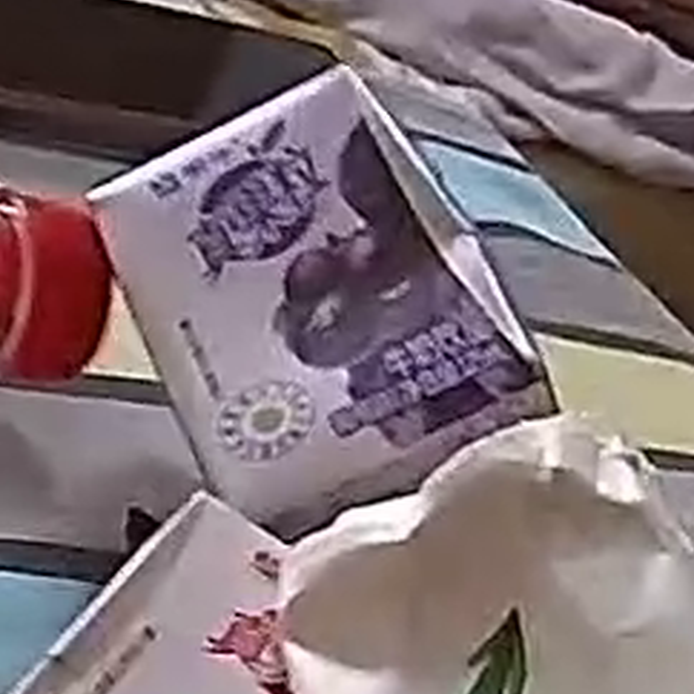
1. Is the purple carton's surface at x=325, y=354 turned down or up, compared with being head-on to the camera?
up
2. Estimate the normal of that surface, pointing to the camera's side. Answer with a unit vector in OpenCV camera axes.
[-0.27, -0.60, -0.76]
